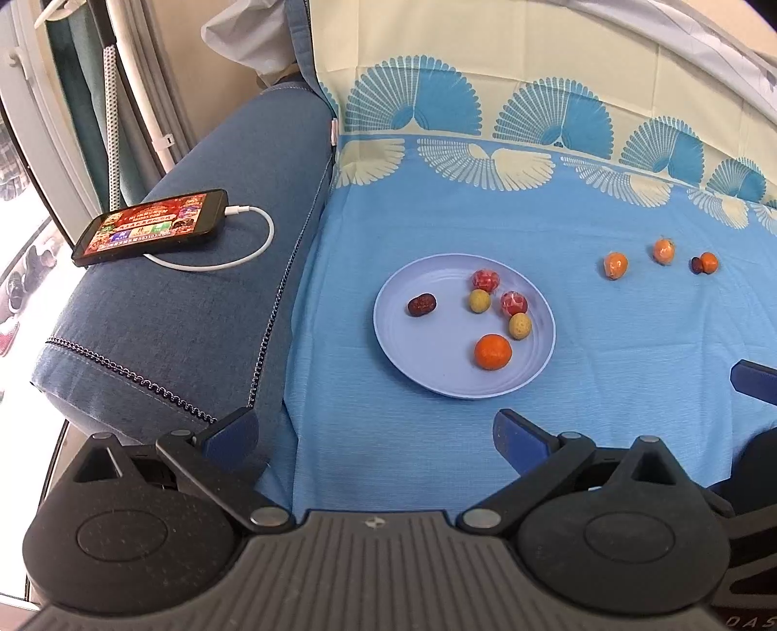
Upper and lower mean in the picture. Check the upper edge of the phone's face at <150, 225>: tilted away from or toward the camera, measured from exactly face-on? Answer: Away
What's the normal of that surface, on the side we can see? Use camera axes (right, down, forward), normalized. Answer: [0.08, -0.65, -0.76]
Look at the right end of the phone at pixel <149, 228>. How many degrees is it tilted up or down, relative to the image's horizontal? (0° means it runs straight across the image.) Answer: Up by 14°
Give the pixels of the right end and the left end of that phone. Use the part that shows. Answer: <230, 211> and <71, 250>
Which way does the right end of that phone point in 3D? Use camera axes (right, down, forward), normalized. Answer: [0.96, -0.14, 0.23]
